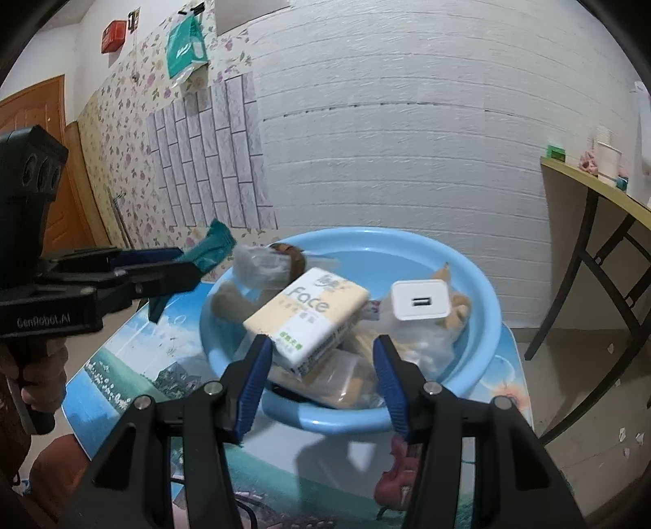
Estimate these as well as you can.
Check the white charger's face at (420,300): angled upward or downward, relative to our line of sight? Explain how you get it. Normal (right, down, forward): [-0.07, -0.55, -0.83]
Result: Up
